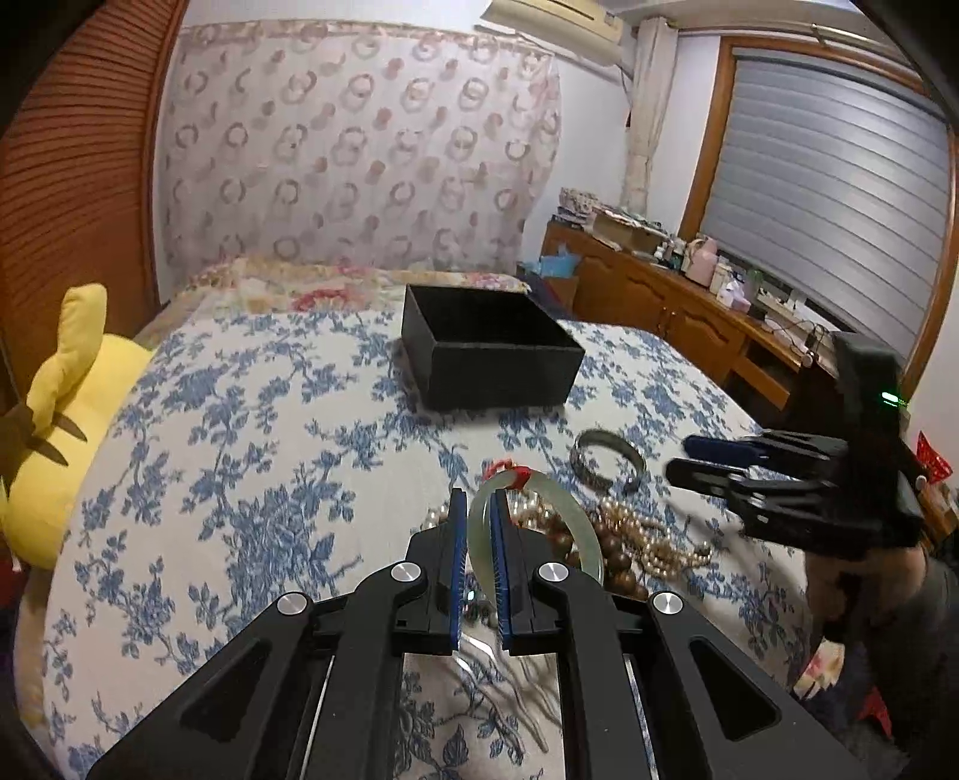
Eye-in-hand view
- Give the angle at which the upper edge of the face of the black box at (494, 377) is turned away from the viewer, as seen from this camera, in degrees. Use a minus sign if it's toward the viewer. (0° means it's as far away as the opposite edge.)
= -36
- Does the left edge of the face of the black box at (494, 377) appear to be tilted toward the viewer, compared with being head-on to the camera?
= yep
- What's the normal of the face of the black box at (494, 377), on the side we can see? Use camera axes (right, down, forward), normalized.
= x=0.28, y=0.59, z=-0.76
